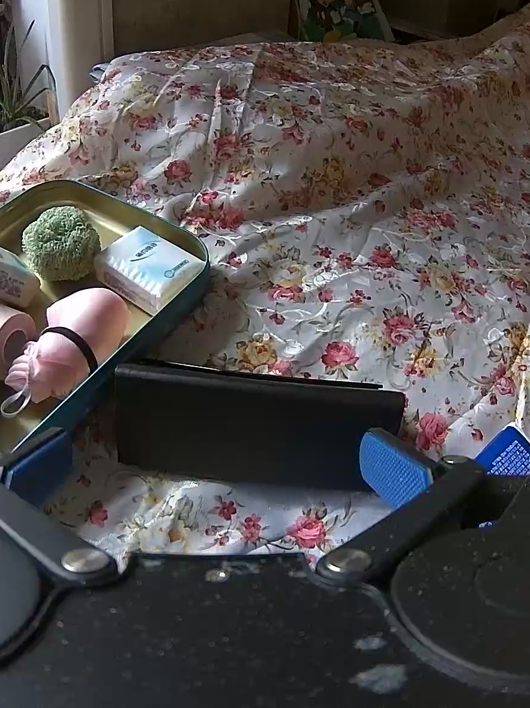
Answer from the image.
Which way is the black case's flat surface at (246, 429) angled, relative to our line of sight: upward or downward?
down
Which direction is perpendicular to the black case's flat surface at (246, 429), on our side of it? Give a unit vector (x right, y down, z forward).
(-0.02, 0.28, -0.96)
